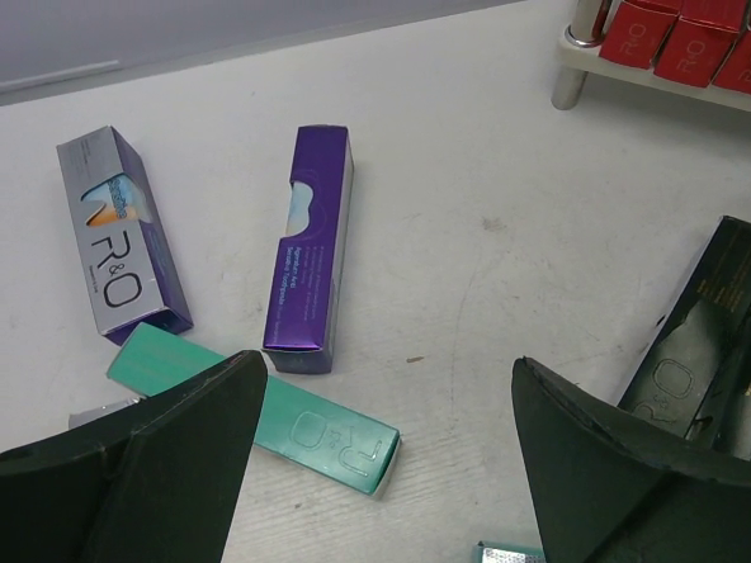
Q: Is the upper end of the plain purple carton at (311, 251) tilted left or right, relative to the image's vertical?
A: right
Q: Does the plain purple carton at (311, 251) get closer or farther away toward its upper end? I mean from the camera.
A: farther away
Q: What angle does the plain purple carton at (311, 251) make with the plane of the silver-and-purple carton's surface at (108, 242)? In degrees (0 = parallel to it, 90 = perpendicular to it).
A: 1 degree
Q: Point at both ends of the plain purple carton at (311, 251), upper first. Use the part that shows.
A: (332, 125) and (290, 372)
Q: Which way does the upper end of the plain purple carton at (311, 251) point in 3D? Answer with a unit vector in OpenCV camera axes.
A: x=0.09, y=-0.88, z=0.47
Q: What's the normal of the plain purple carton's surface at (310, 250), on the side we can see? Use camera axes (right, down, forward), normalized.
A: x=-0.06, y=-0.47, z=-0.88
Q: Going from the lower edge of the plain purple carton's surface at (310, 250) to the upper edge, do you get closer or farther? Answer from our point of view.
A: farther
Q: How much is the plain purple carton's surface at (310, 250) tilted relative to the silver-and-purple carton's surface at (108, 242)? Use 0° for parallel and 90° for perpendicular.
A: 2 degrees
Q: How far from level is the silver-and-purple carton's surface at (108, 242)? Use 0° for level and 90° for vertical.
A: 1 degree
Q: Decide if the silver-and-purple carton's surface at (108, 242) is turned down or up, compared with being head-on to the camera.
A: up
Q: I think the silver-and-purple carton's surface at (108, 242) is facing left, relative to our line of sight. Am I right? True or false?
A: true
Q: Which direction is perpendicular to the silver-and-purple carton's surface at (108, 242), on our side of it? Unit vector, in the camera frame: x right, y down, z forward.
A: x=-0.09, y=-0.46, z=-0.88
